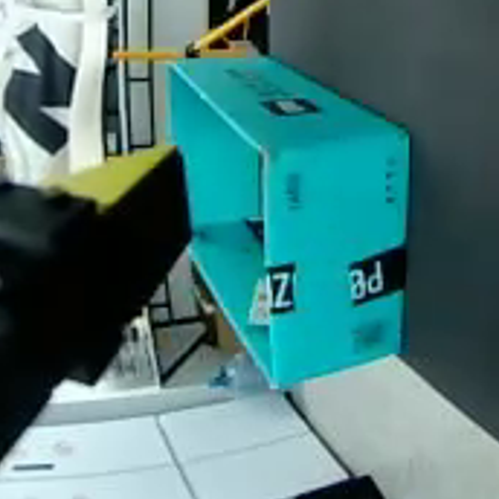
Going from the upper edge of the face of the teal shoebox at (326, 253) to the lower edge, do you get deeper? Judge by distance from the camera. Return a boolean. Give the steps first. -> Normal (right, down, forward): x=0.36, y=0.44, z=-0.82
Result: true
